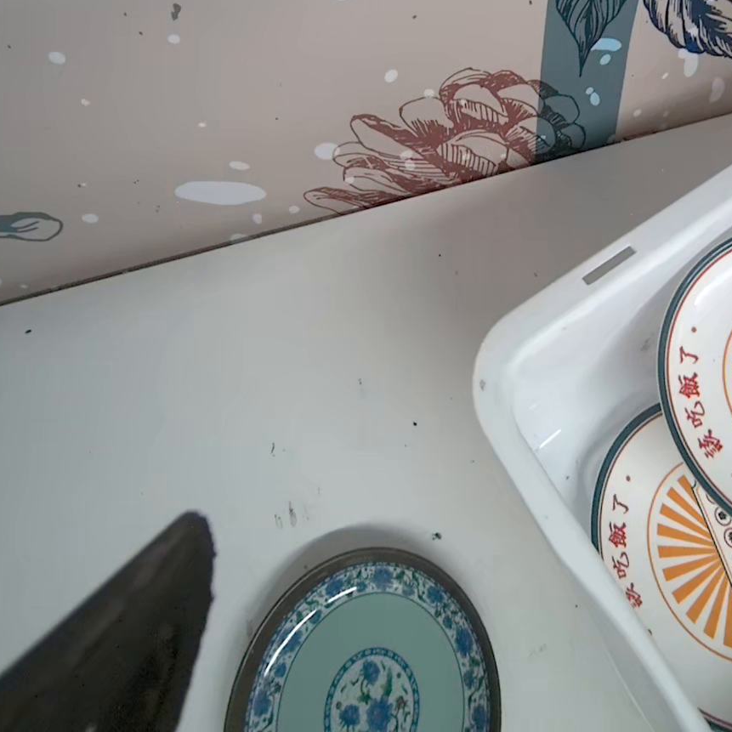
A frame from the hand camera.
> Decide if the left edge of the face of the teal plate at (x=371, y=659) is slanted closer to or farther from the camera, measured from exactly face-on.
Farther from the camera.
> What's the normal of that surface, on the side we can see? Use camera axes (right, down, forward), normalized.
[-0.18, -0.33, -0.93]
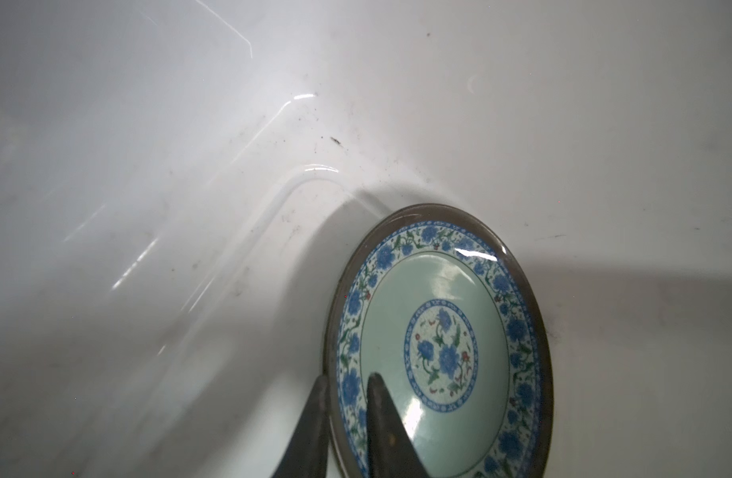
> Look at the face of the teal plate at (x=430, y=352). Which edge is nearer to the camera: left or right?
The left edge.
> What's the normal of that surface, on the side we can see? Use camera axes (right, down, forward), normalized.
[0.50, -0.22, -0.83]
